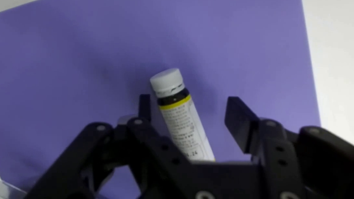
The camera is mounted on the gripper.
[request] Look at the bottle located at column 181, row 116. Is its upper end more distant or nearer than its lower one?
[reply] nearer
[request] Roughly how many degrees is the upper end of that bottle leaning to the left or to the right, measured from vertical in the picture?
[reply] to the left by 24°
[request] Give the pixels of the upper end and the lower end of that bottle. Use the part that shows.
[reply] column 161, row 71 and column 204, row 165
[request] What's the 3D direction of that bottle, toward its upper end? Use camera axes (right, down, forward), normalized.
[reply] [-0.39, -0.88, -0.25]
